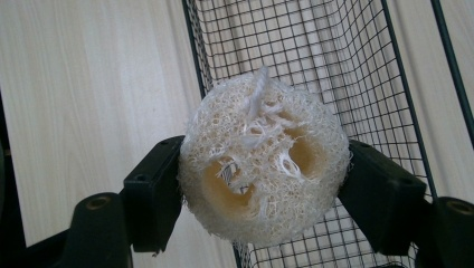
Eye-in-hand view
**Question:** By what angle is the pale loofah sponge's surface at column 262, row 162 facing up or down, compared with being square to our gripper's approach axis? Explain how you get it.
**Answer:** Normal (right, down, forward): (0.00, 0.15, -0.99)
Fingers: (-0.01, -0.29, 0.96)
Result: 9 deg up

